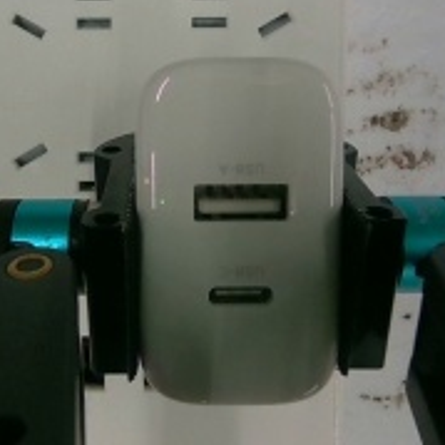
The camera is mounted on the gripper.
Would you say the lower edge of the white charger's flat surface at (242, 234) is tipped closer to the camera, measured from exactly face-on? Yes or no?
no

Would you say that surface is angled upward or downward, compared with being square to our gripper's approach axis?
up

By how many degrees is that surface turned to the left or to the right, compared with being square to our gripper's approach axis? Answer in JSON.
{"direction": "left", "degrees": 2}

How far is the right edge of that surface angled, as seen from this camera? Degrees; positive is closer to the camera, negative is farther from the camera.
-7

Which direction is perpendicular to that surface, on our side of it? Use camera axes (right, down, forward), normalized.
x=0.08, y=0.22, z=-0.97

